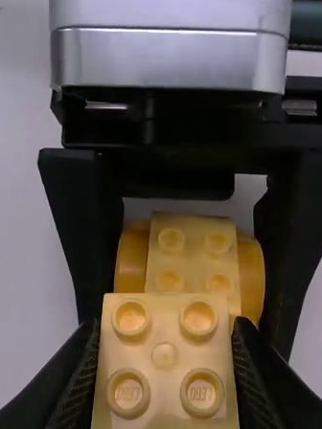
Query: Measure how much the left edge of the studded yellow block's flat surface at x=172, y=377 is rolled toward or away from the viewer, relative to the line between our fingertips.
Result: away by 2 degrees
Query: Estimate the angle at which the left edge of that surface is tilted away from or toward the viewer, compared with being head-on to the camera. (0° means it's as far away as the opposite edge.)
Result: away by 2 degrees
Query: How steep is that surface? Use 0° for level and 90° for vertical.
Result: 9 degrees
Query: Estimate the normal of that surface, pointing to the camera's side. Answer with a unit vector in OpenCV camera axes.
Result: [-0.06, -0.51, -0.86]
